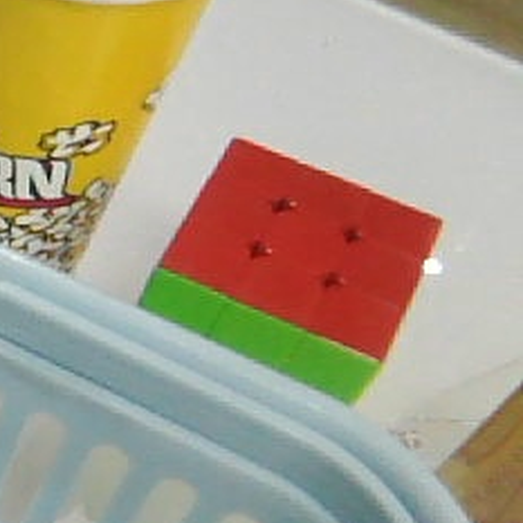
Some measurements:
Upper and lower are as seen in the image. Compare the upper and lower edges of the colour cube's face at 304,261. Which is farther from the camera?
upper
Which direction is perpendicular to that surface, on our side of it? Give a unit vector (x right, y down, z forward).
x=0.35, y=-0.67, z=-0.66
